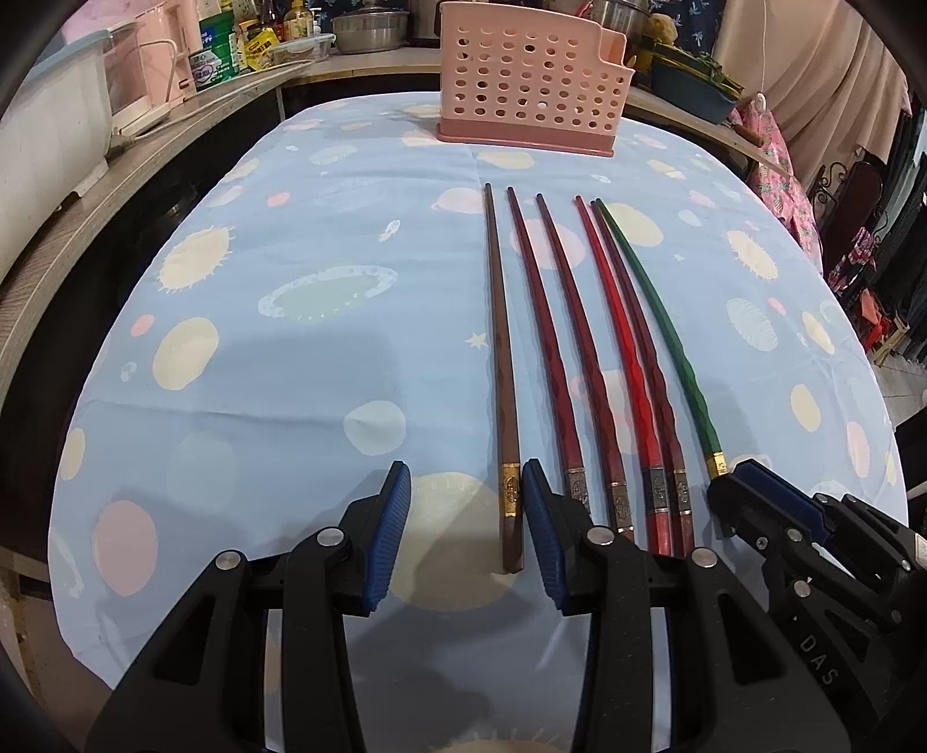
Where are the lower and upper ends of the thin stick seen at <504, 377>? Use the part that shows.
<512, 572> and <487, 183>
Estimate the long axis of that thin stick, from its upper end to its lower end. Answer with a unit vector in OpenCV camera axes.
[0.00, 0.86, -0.51]
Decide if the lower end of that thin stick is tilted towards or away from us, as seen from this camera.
towards
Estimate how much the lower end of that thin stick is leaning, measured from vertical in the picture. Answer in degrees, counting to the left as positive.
-4
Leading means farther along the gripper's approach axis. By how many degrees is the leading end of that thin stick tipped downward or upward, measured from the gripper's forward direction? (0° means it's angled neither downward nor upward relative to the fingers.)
up by 44 degrees
